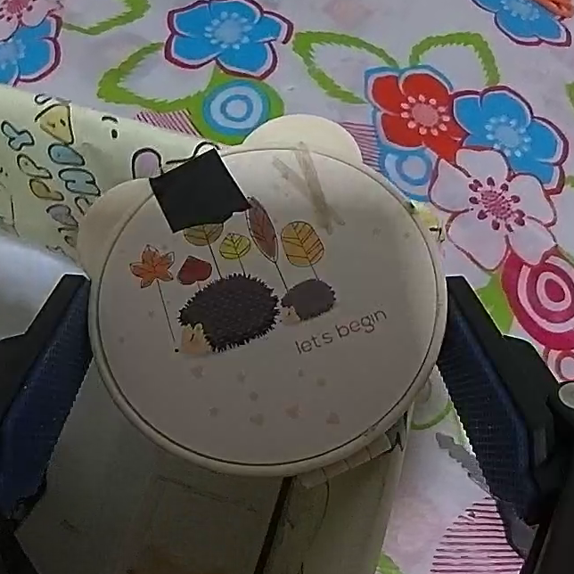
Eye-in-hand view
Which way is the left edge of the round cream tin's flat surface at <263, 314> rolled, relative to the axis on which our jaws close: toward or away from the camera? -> Away.
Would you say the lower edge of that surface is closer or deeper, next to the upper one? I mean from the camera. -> Closer.
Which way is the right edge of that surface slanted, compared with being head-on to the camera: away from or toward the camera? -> Toward.
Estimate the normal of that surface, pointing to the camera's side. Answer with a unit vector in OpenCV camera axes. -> [-0.10, -0.39, -0.92]
